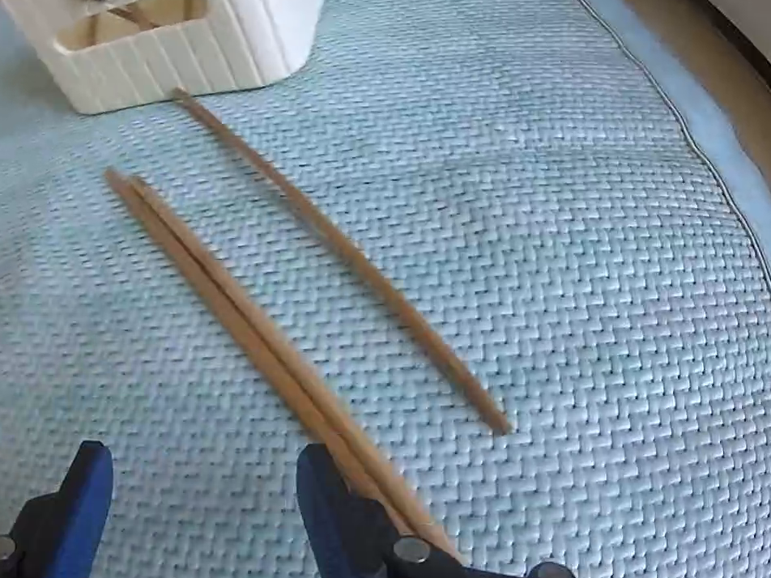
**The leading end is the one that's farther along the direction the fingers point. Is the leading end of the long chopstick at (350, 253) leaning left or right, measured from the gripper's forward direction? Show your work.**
Ends: upper (175, 90); lower (507, 433)
Axis, lower to upper (right, down, forward): x=-0.62, y=-0.65, z=0.44
Fingers: x=-0.35, y=-0.19, z=0.91
Result: Left.

